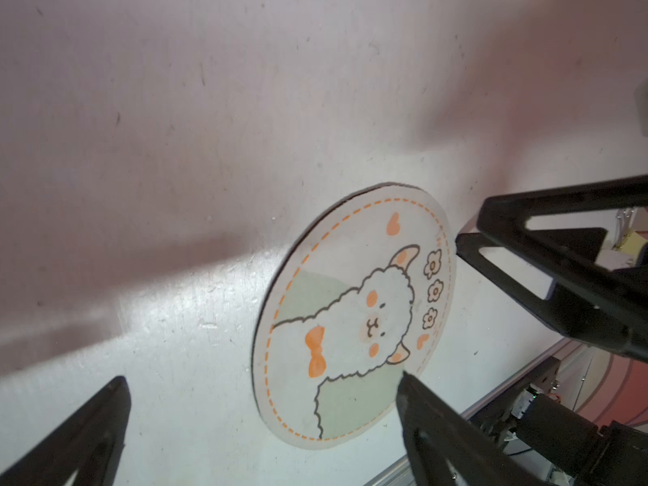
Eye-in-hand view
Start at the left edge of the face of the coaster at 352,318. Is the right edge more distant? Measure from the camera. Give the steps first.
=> Normal (right, down, forward): [0.62, 0.28, -0.73]
Result: Yes
